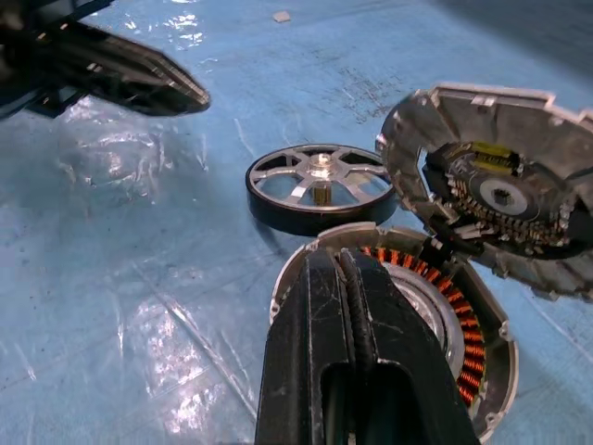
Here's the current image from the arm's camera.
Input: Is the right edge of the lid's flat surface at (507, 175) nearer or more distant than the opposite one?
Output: nearer
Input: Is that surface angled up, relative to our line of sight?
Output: no
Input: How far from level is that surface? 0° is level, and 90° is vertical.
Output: 71 degrees
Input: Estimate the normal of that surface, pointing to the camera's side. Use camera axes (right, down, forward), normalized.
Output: (-0.64, 0.74, -0.24)
